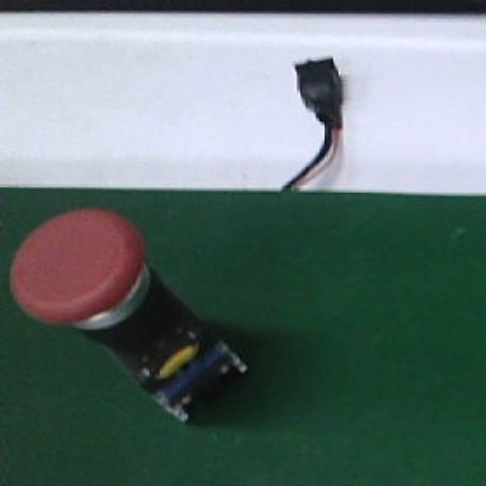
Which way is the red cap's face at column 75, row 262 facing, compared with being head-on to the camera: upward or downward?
upward

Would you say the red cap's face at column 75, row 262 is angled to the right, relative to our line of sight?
no

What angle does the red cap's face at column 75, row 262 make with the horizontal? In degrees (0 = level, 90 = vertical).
4°

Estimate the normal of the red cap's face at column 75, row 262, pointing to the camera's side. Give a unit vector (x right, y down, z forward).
(-0.32, -0.52, -0.79)

